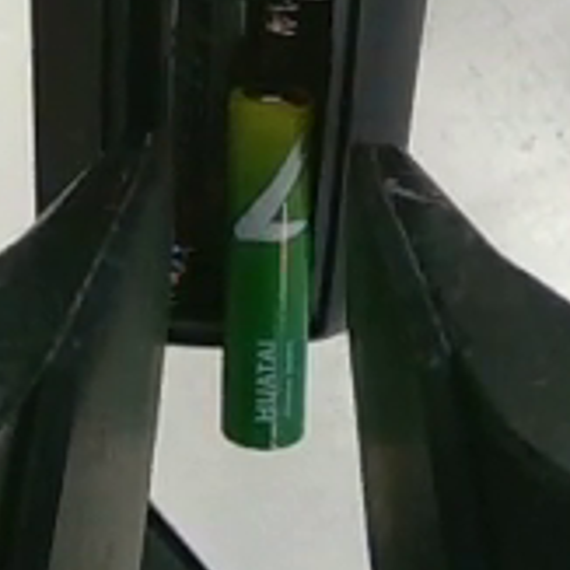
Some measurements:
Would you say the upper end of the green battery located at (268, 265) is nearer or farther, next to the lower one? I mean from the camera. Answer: nearer
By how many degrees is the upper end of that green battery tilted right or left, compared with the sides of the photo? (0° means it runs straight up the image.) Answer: 2 degrees right
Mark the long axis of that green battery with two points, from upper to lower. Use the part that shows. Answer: (274, 90) and (261, 448)
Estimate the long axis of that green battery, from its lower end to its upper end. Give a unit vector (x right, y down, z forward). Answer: x=0.03, y=-0.91, z=-0.41
